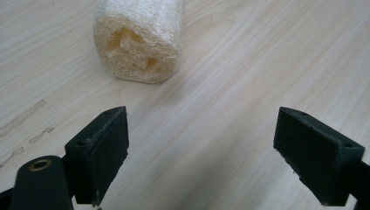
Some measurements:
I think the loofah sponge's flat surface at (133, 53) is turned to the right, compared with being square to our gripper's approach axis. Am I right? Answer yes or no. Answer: No
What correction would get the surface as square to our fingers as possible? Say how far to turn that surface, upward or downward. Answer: Turn it upward by 45 degrees
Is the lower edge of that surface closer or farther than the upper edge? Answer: Farther
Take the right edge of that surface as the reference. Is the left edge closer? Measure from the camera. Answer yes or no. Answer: No
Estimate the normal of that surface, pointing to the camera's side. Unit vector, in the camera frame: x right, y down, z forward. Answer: x=-0.15, y=0.87, z=-0.46
